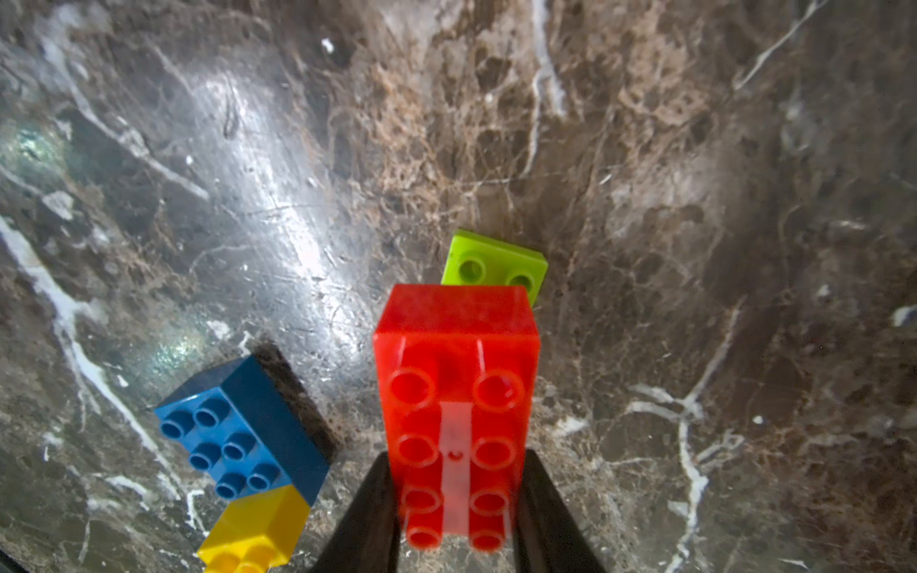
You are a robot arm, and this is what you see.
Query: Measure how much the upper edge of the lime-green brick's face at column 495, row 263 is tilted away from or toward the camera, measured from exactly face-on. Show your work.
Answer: Normal (right, down, forward): [-0.02, 0.36, -0.93]
Result: toward by 17°
